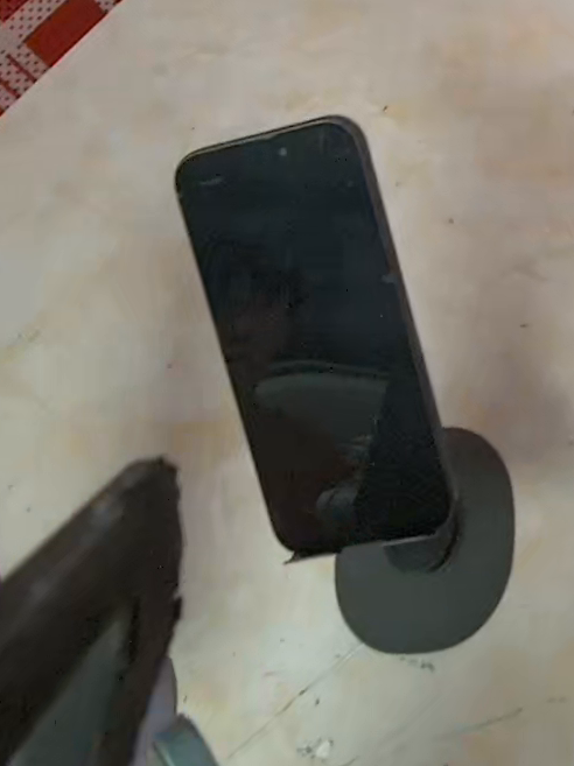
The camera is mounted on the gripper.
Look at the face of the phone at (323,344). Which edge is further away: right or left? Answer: left
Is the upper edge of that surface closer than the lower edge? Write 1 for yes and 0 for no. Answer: 1
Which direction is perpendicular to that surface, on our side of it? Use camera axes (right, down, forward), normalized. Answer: x=-0.37, y=0.44, z=-0.82
